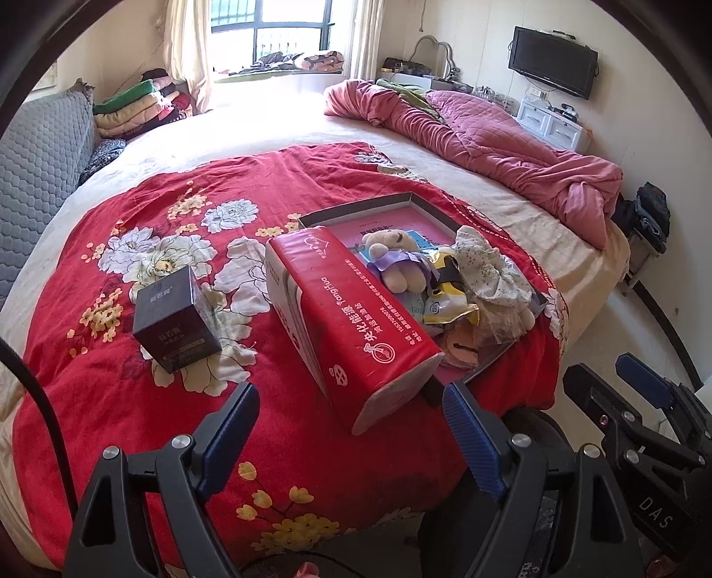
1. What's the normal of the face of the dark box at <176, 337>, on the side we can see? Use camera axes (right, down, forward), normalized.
x=0.51, y=0.54, z=-0.67
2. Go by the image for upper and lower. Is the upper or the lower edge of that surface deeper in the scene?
the lower edge
